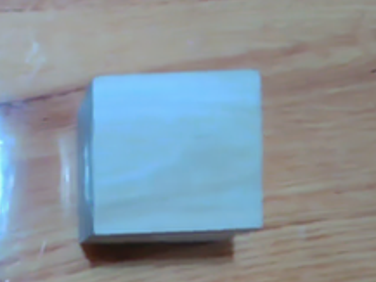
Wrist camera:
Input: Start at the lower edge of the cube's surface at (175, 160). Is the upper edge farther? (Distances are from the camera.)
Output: yes
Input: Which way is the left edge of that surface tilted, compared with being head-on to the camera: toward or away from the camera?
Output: toward the camera
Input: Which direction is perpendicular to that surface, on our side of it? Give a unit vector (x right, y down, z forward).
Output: x=0.25, y=-0.18, z=-0.95
